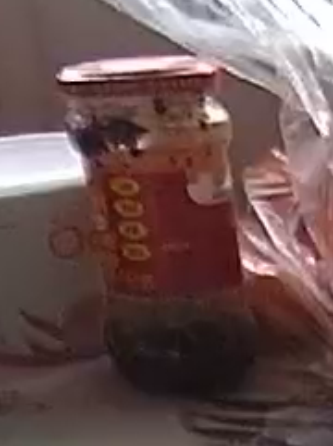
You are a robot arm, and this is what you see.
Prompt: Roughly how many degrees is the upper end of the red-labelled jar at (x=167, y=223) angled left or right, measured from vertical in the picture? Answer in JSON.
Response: {"direction": "left", "degrees": 7}

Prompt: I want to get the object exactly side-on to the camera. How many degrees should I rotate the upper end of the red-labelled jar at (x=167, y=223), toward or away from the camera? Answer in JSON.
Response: {"turn": "away", "degrees": 15}

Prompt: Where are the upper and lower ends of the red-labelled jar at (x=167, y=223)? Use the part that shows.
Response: (x=143, y=57) and (x=183, y=391)

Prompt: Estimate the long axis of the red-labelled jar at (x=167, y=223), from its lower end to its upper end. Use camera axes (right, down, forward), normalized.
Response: [-0.06, -0.96, -0.26]

